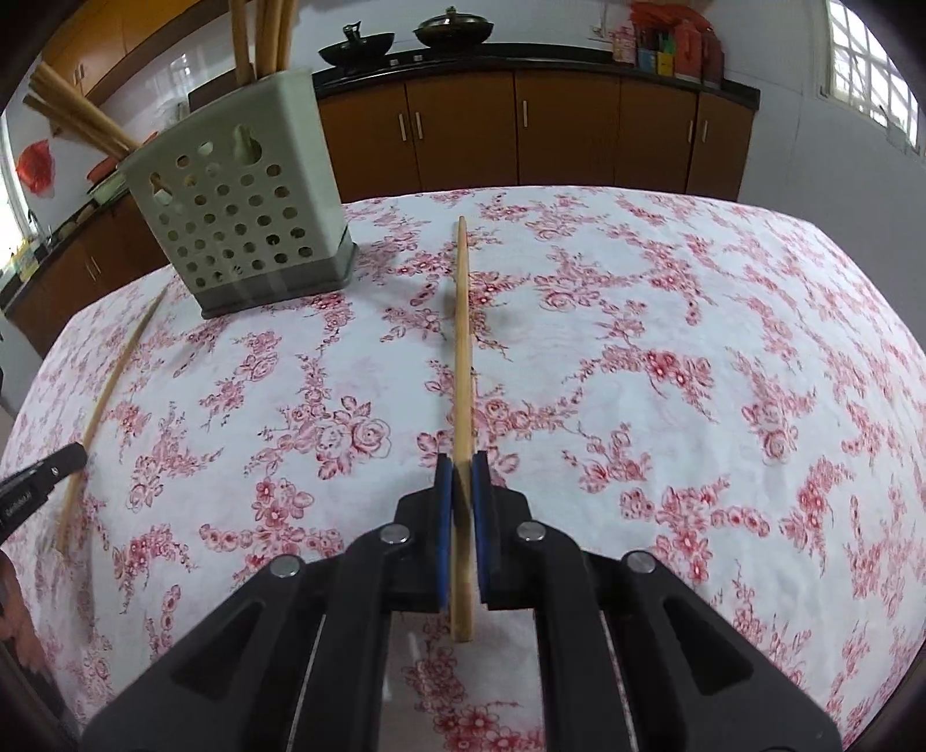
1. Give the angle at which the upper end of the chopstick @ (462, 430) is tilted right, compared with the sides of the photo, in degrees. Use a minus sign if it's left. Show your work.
Ends: upper (462, 216); lower (462, 641)
Result: 0
